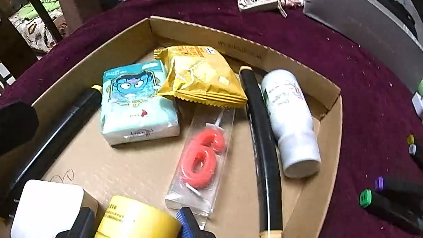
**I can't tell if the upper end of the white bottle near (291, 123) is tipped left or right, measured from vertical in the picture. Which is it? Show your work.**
Ends: upper (273, 70); lower (303, 177)
Result: left

